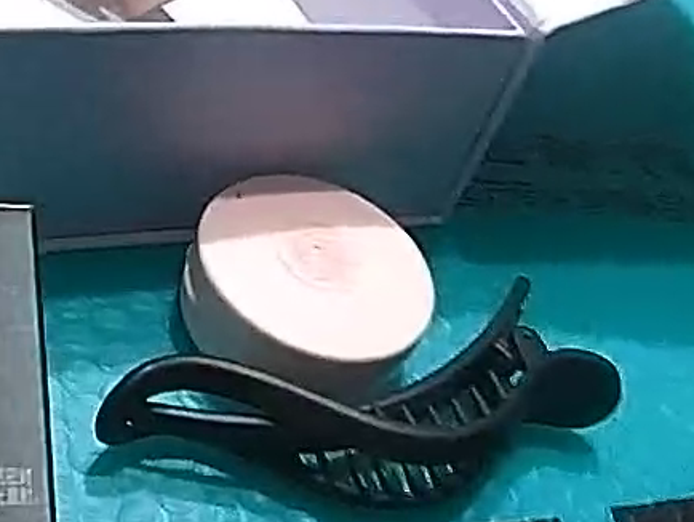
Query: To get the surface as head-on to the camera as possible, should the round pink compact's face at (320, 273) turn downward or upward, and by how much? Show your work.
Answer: Normal (right, down, forward): [0.36, -0.67, -0.65]
Result: turn it downward by 45°
